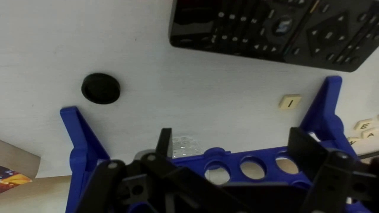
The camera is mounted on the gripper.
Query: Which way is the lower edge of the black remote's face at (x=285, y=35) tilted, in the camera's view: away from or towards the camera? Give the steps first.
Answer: Normal (right, down, forward): (0.09, 0.74, -0.67)
Result: Away from the camera.
